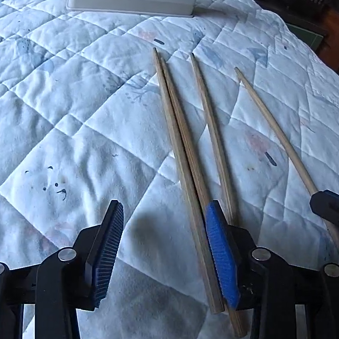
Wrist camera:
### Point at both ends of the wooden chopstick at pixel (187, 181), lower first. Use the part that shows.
(217, 313) and (153, 48)

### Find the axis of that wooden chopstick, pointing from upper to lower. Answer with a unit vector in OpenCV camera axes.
(0.18, 0.85, -0.49)

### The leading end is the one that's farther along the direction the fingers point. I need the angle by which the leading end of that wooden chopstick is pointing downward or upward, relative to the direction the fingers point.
Up by 39°.

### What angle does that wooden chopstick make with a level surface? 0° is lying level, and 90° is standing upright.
1°.

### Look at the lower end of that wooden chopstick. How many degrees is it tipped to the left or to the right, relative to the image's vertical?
Right by 13°.

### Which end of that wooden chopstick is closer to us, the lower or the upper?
Lower.

